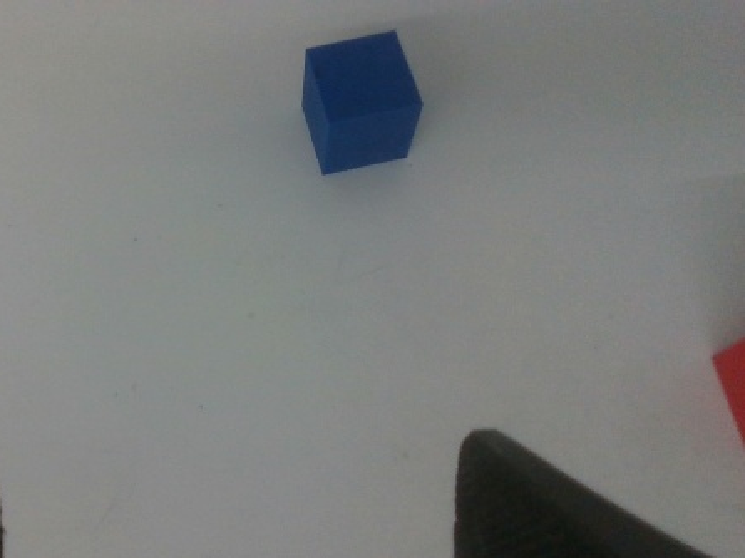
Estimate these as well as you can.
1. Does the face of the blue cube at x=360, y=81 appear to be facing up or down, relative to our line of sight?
Up
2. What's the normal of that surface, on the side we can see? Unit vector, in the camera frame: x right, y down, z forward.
x=0.13, y=-0.47, z=-0.87
